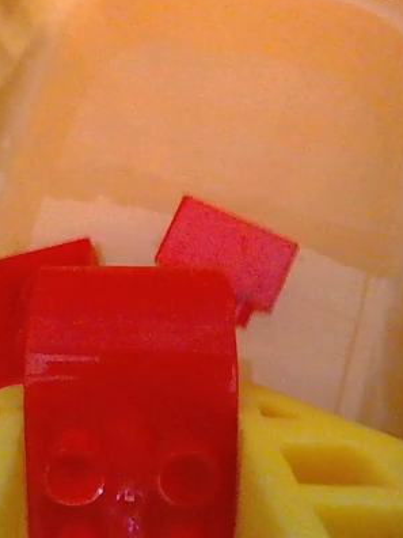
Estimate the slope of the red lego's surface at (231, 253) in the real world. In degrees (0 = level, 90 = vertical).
2°

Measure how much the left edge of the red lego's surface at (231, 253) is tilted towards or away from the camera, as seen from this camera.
6° towards

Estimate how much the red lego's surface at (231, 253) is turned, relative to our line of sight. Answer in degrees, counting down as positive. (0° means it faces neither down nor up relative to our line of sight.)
-8

